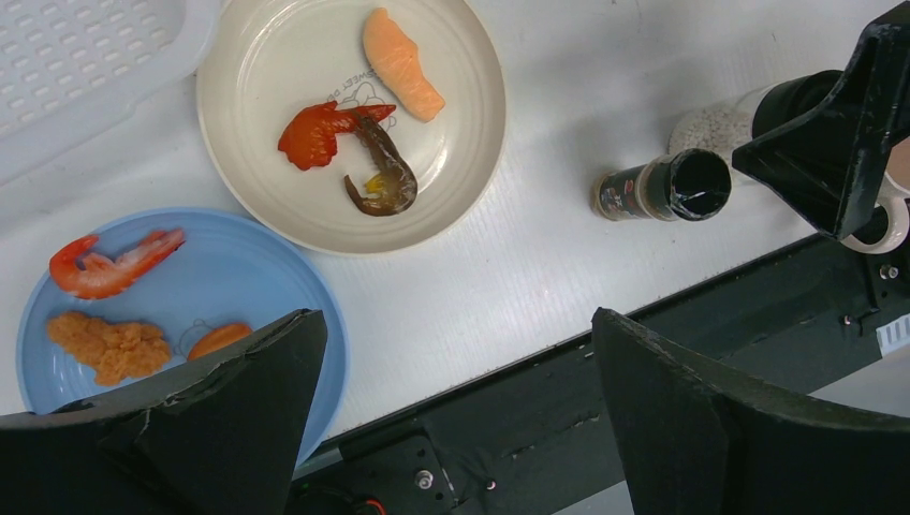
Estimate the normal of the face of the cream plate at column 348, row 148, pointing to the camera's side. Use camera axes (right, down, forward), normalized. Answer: (0.17, 0.07, -0.98)
